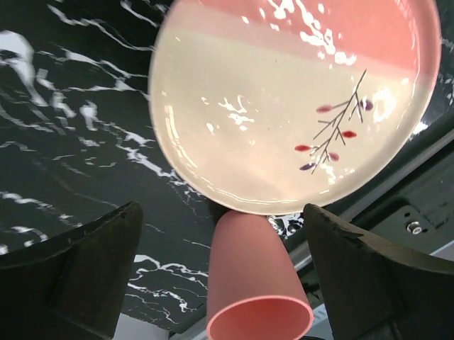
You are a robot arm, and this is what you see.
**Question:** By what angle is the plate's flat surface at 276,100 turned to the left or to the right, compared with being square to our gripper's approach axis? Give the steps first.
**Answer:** Normal (right, down, forward): x=0.06, y=0.52, z=-0.85
Fingers: x=0.01, y=-0.76, z=0.66
Result: 4 degrees right

